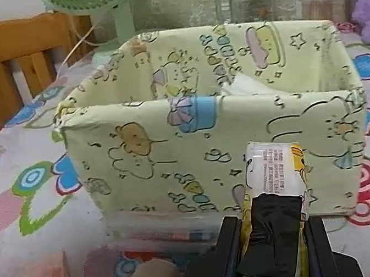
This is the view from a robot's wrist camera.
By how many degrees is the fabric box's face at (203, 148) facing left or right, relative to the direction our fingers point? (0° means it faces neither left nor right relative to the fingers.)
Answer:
0°
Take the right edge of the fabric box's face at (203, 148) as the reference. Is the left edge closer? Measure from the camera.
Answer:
No
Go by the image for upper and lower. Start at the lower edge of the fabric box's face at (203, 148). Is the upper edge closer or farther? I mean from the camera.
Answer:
Closer
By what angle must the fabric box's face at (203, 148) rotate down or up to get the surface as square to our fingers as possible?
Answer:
Turn it 21° up
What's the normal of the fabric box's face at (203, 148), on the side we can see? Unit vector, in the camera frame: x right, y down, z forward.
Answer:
(-0.20, 0.58, -0.79)
